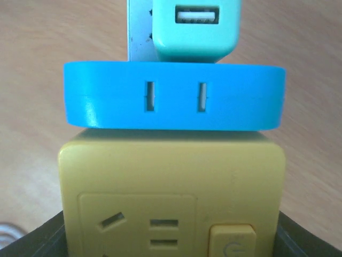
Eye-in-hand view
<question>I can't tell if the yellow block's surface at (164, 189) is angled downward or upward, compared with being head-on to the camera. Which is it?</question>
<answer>Down</answer>
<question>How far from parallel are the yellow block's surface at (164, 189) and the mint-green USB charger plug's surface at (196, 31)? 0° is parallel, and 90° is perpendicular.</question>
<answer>2°</answer>
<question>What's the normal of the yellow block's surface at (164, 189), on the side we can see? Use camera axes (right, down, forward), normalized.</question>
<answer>[0.02, 0.20, -0.98]</answer>
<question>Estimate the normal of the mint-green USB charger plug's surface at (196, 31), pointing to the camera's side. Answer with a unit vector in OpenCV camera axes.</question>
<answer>[0.02, 0.17, -0.99]</answer>
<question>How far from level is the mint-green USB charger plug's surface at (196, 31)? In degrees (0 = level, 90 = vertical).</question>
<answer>16°</answer>
